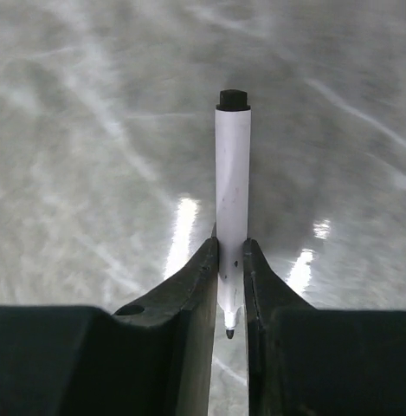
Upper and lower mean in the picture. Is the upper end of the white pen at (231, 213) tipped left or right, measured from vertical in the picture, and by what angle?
1 degree right
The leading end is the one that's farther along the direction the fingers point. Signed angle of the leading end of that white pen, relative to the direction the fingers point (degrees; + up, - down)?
64
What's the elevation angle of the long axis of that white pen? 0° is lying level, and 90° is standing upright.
2 degrees
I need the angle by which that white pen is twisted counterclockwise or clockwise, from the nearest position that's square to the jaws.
2 degrees clockwise
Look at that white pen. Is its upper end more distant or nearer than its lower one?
Nearer
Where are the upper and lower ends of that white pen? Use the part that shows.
(234, 90) and (229, 338)
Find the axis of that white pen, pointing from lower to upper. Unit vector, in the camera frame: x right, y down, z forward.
[-0.01, -0.91, -0.41]
